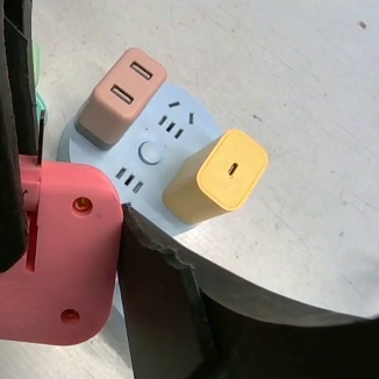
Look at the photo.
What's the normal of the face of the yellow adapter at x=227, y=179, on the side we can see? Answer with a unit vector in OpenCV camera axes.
x=0.44, y=-0.24, z=-0.86

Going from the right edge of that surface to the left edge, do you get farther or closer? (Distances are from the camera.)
Closer

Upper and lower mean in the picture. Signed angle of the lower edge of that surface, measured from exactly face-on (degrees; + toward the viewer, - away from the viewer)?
18

